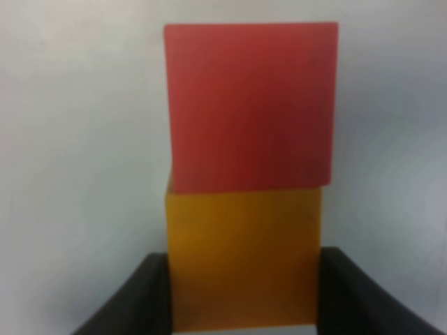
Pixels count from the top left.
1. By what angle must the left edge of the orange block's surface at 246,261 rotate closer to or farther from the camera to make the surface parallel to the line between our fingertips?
turn it 3° farther from the camera
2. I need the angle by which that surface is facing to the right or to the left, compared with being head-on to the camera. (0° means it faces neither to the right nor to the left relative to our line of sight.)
7° to the right
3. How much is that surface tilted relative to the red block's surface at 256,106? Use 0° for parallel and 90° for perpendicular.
4°
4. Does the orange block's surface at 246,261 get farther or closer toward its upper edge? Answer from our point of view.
closer
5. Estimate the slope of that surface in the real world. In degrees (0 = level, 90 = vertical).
5°
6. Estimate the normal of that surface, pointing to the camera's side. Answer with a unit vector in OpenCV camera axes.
x=0.06, y=0.22, z=-0.97
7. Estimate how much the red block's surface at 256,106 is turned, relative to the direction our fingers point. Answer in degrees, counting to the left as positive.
-6
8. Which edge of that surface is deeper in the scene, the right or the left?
the right edge
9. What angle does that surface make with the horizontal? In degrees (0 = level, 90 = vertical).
2°
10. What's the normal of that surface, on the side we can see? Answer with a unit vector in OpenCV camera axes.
x=0.12, y=0.23, z=-0.97
